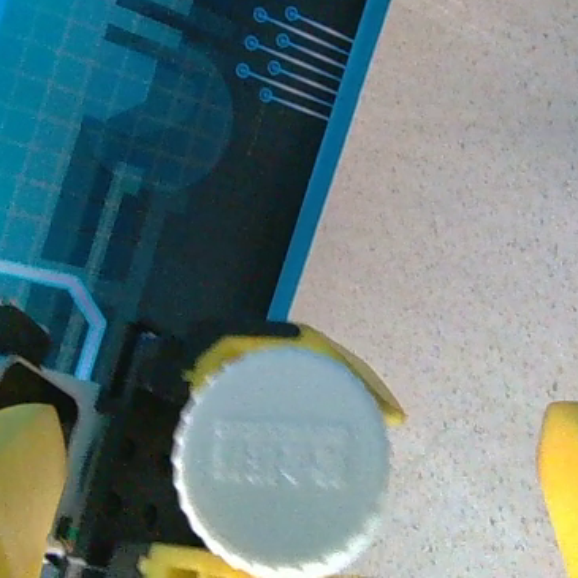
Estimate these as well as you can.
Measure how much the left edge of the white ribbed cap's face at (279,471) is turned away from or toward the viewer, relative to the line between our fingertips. 4 deg away from the viewer
